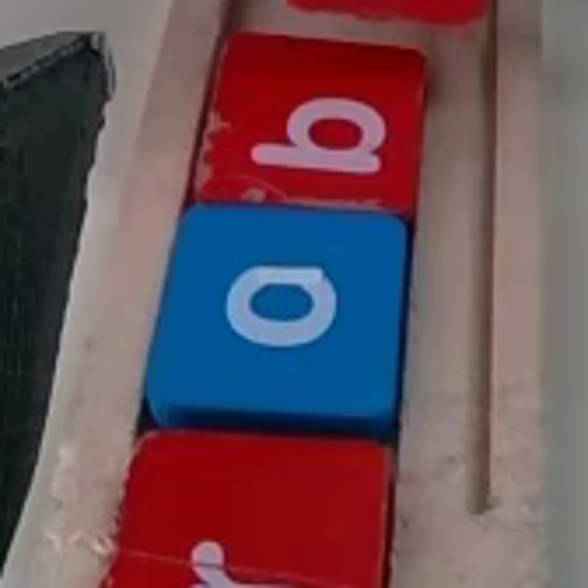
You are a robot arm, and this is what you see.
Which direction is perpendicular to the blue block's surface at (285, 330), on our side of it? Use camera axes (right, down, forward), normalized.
x=-0.04, y=-0.55, z=-0.83
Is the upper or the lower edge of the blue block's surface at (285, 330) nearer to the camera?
the lower edge
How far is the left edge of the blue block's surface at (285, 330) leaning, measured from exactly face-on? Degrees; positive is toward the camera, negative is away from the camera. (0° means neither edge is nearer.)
-3
